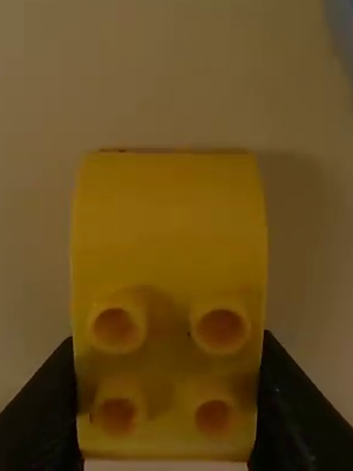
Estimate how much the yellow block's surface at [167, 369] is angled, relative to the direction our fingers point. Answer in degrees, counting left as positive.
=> 0
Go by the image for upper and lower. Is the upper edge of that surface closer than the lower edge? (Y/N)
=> Y
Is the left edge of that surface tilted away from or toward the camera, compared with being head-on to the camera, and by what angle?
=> 0 deg
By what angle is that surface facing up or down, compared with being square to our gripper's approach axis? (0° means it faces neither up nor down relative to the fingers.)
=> Up by 17 deg
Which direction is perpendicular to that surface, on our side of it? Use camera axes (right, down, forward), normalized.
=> x=0.02, y=0.25, z=-0.97
